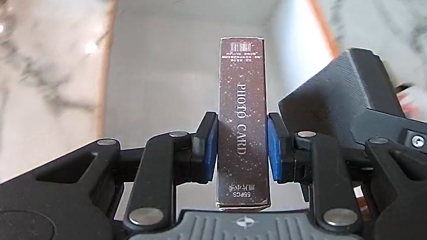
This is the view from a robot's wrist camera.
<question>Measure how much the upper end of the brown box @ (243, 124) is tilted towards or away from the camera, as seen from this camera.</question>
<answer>Away from the camera by 19 degrees.</answer>
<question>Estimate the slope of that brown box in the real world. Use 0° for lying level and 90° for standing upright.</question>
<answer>11 degrees.</answer>
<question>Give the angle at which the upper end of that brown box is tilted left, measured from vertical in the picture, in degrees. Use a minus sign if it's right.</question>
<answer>0</answer>
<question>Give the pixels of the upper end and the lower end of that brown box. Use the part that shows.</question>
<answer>(243, 37) and (243, 211)</answer>
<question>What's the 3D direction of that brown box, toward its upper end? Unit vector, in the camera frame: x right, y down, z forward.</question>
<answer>[0.04, -0.95, 0.32]</answer>
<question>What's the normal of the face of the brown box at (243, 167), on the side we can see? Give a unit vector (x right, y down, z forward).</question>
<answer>[-0.10, -0.25, -0.96]</answer>
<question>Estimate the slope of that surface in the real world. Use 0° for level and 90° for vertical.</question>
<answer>24 degrees.</answer>
